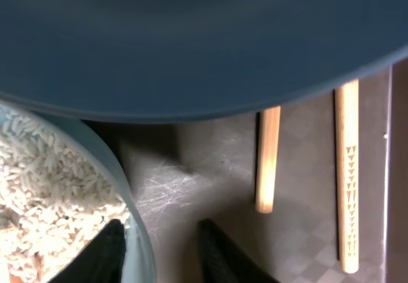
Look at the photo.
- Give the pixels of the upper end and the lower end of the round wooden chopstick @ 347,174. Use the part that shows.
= 345,82 and 349,273
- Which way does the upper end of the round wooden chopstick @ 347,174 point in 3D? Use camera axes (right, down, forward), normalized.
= [-0.19, -0.92, -0.34]
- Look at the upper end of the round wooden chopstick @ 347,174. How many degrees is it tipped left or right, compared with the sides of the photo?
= Left by 1°.
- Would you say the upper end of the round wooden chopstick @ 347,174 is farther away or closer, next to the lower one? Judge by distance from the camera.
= Closer.
